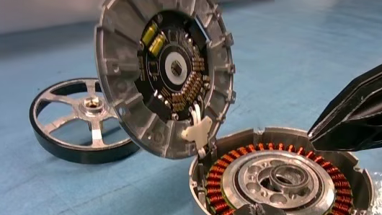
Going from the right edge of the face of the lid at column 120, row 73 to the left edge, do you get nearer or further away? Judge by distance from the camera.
nearer
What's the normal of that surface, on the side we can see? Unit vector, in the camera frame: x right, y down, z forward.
(0.80, -0.06, -0.60)
